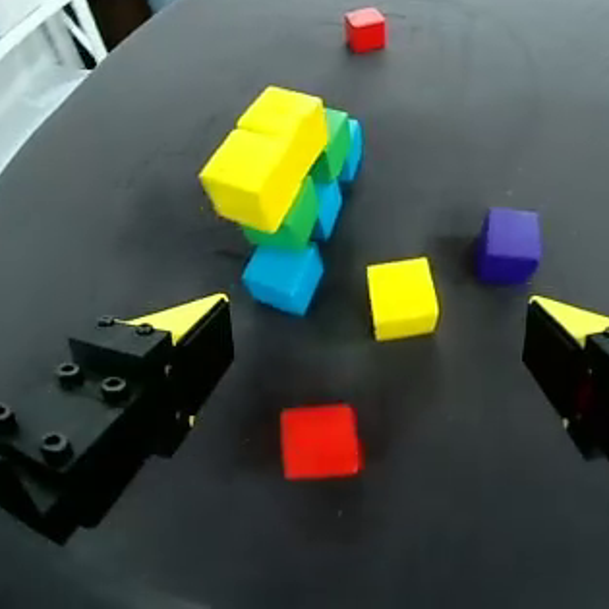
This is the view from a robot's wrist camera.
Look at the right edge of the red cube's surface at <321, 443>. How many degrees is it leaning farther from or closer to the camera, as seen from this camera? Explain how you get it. Normal (right, down, forward): x=-0.17, y=-0.38, z=-0.91
Result: 8° closer to the camera
